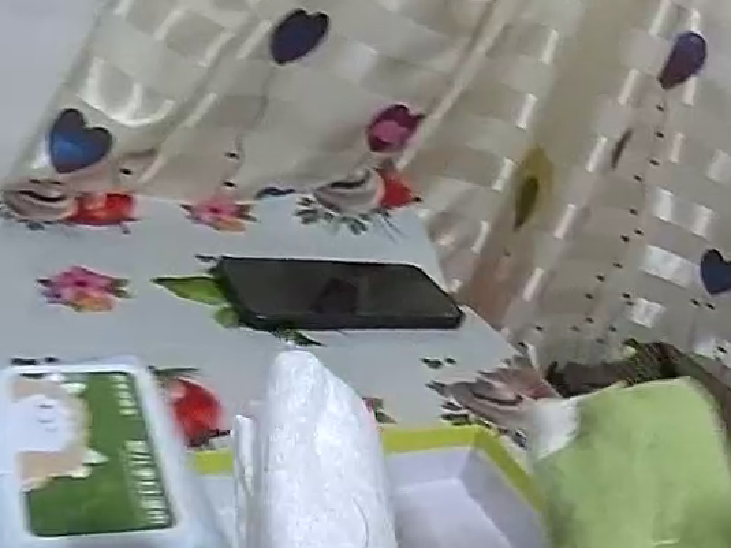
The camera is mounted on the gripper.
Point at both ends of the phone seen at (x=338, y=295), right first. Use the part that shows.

(x=463, y=303) and (x=213, y=289)

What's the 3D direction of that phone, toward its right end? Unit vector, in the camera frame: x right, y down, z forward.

[0.89, 0.06, 0.45]

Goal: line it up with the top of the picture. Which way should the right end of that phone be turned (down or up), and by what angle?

Turn it up by 3 degrees.

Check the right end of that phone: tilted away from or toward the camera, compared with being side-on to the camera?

Away from the camera.

